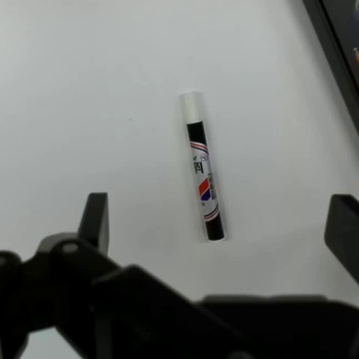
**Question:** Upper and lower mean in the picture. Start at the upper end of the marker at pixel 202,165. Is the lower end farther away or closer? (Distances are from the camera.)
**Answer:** farther away

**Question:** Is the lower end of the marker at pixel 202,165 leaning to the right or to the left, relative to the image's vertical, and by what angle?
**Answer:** 11 deg right

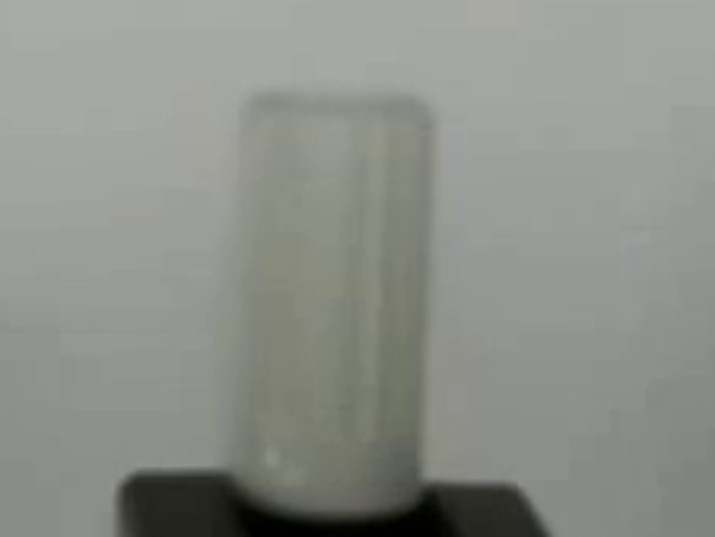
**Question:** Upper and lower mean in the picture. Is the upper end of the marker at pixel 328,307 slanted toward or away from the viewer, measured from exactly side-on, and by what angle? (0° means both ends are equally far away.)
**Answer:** 0 deg

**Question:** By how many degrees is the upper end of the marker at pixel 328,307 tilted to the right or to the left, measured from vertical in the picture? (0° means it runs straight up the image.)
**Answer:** 1 deg right

